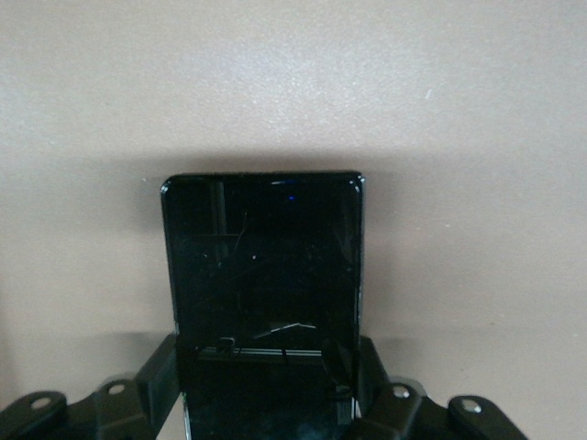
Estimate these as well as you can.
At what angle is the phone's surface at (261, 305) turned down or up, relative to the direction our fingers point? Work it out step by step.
Normal (right, down, forward): (-0.07, 0.20, -0.98)
Fingers: (0.00, -0.11, 0.99)
Result: down by 5°
